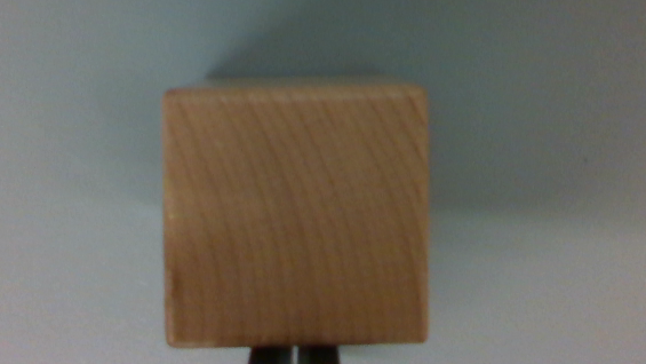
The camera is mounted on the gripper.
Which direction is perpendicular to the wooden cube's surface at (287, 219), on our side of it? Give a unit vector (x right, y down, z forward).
[0.03, 0.20, -0.98]
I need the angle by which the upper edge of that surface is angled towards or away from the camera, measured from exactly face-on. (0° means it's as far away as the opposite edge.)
14° towards.
